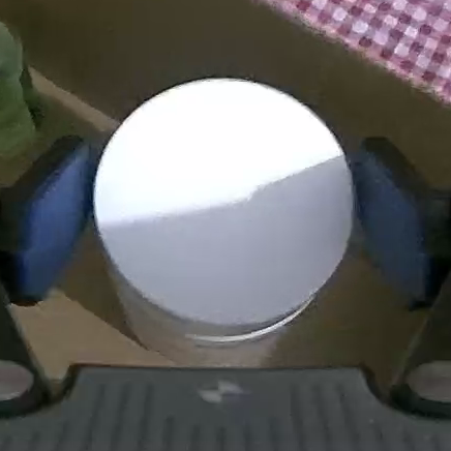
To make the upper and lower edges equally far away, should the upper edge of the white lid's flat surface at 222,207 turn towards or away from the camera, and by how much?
Turn it 14° towards the camera
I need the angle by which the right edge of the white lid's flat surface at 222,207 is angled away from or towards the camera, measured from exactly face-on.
3° away
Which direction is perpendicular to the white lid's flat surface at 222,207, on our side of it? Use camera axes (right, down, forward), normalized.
x=0.05, y=-0.22, z=-0.97
